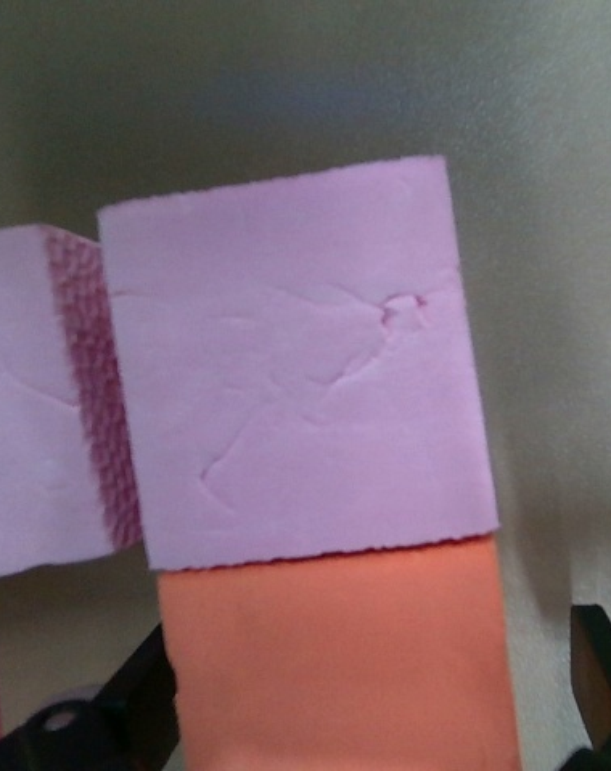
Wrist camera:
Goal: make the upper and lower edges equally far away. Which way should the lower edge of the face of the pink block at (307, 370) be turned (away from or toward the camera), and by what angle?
Turn it 2° away from the camera
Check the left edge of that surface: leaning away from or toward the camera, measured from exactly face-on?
Away
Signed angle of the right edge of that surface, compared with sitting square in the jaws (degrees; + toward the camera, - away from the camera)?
5
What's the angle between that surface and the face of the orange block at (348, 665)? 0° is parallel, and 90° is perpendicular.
2°
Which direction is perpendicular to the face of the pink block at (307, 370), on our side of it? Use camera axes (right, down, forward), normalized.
[-0.27, 0.00, -0.96]
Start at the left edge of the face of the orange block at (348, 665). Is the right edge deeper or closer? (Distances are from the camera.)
Closer
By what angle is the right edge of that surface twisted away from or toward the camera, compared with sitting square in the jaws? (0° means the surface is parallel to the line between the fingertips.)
3° toward
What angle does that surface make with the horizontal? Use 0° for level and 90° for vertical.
1°
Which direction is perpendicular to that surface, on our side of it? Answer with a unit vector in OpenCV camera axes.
[-0.25, 0.01, -0.97]
